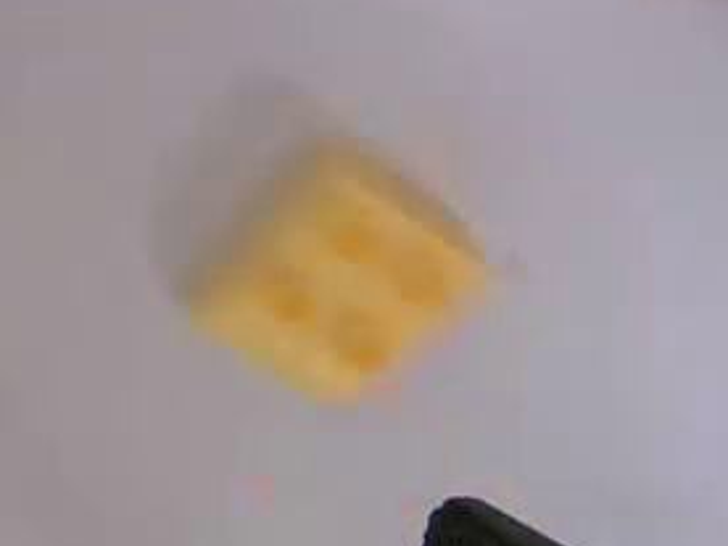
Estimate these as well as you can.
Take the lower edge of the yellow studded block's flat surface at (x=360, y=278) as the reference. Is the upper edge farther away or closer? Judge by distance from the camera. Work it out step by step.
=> Normal (right, down, forward): [0.13, 0.51, -0.85]
Result: Closer
